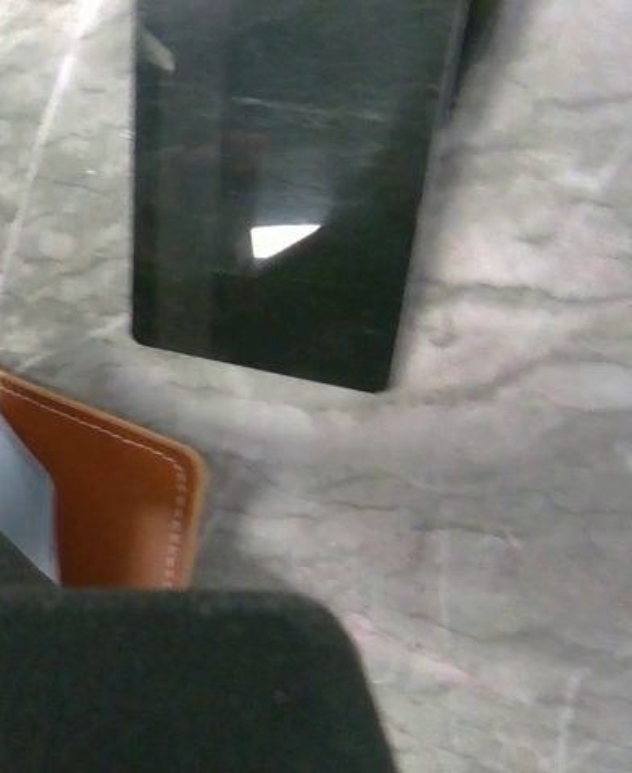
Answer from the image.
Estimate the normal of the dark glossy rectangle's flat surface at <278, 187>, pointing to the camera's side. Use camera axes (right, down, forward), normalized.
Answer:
(-0.26, 0.33, -0.91)
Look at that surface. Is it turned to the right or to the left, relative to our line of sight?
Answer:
left
